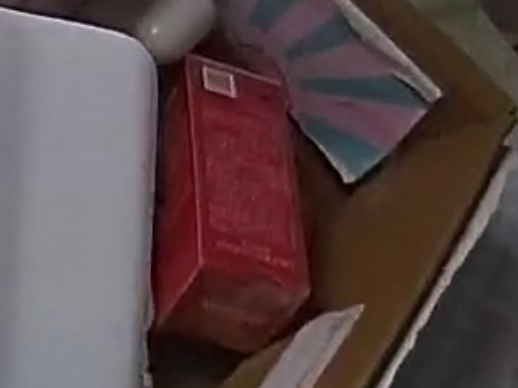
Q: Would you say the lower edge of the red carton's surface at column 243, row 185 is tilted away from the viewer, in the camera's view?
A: No
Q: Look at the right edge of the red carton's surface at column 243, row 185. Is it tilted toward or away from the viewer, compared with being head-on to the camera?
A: Away
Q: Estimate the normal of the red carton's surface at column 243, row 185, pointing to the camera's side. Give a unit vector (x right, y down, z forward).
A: x=0.43, y=-0.63, z=-0.64
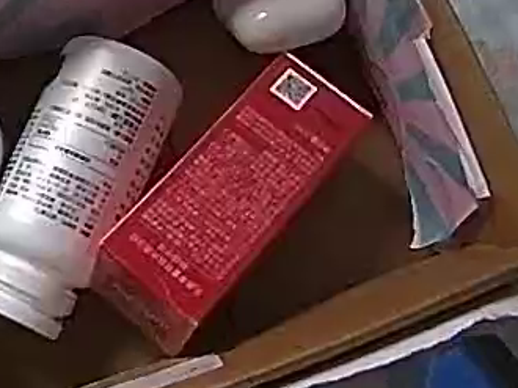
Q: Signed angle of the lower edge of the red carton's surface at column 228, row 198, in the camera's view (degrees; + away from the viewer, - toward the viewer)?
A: -25
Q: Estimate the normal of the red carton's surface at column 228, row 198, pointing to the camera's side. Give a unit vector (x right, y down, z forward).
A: x=0.22, y=-0.42, z=-0.88
